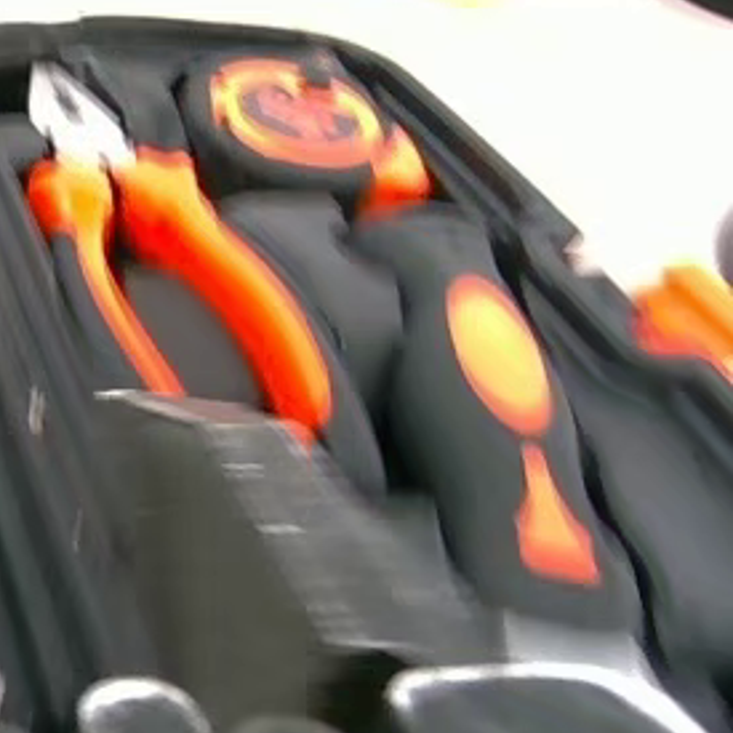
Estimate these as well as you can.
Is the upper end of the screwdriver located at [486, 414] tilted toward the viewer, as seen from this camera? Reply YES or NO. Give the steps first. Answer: Ends: upper [418, 198]; lower [557, 643]
Axis, lower to upper (right, down, forward): (-0.15, -0.71, 0.68)
Result: NO
